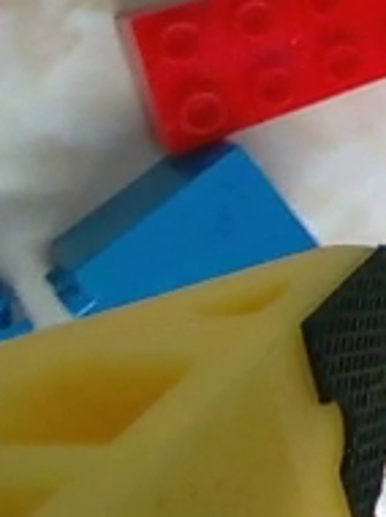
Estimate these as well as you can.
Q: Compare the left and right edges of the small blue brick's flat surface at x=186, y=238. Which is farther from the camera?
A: right
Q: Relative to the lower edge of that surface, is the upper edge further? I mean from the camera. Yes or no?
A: no
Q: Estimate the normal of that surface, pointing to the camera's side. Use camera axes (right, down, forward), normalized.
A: x=0.23, y=0.21, z=-0.95
